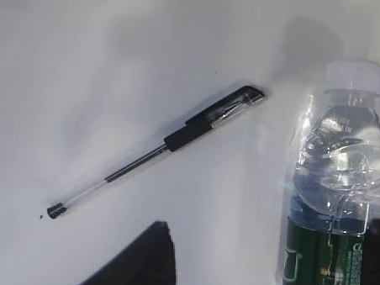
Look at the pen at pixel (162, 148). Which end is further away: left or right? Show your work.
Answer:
Ends: left (49, 216); right (260, 89)
Axis, right to left (right, down, forward): x=-0.84, y=0.52, z=0.18
Result: Left
